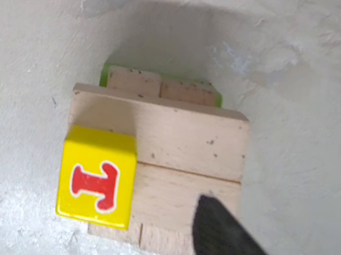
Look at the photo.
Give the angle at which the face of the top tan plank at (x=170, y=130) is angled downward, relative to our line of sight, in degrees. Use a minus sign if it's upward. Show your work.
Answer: Normal (right, down, forward): x=0.10, y=0.27, z=-0.96
Result: 16
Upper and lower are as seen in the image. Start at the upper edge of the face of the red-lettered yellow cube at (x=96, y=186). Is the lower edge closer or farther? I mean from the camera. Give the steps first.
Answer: Normal (right, down, forward): x=0.08, y=0.29, z=-0.95
Result: farther
